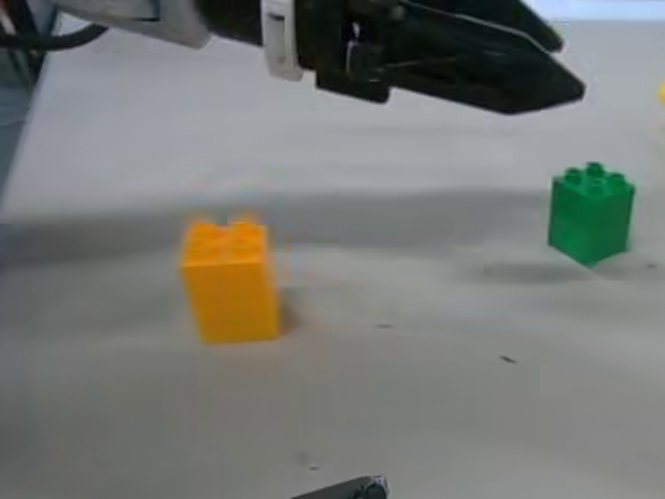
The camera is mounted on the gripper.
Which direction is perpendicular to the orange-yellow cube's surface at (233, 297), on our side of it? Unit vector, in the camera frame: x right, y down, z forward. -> x=-0.01, y=0.48, z=-0.88
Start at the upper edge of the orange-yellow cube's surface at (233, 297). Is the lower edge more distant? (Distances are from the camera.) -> Yes.
